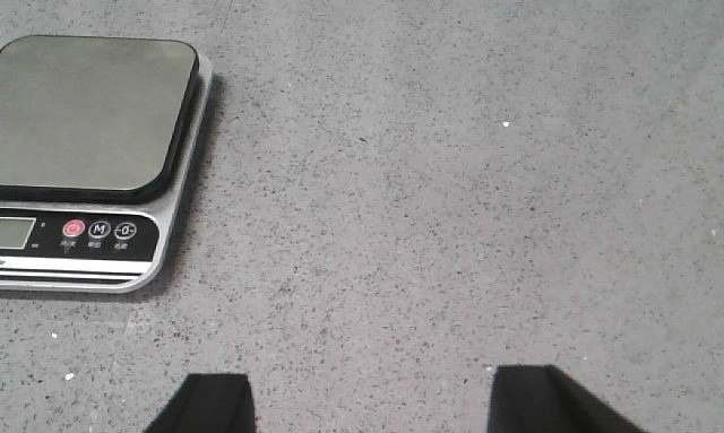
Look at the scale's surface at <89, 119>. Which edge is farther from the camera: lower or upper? the upper edge
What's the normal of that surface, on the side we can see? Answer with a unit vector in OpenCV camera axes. (0.04, -0.62, -0.79)
